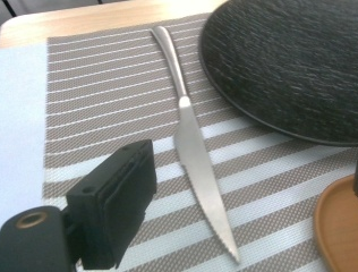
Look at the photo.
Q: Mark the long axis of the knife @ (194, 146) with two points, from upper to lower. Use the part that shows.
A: (162, 25) and (227, 267)
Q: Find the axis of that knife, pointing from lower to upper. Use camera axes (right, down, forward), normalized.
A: [-0.19, -0.81, 0.56]
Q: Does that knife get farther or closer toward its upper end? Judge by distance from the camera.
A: Farther
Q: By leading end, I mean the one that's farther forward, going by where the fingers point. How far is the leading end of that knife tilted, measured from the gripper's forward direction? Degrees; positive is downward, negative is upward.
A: -40
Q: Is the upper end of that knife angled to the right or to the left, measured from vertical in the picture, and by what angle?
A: 15 deg to the left
